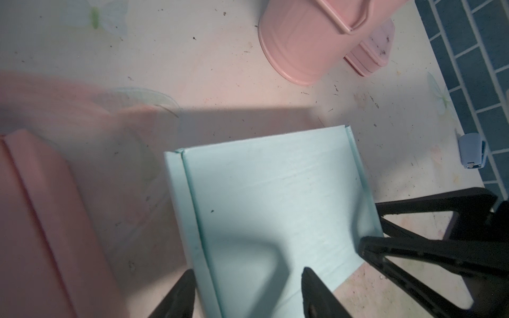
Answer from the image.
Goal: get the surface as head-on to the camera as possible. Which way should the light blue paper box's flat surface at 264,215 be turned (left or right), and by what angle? Turn it 31 deg left.
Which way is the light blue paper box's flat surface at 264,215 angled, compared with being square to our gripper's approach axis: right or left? Right.
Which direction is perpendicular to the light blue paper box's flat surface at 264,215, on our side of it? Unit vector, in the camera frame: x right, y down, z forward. (0.46, -0.26, -0.85)
